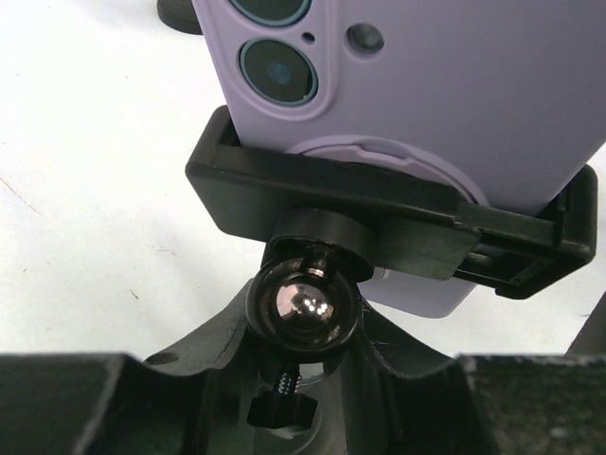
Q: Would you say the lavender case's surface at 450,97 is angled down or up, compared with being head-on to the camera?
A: down
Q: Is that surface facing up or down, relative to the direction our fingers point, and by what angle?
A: 6 deg down
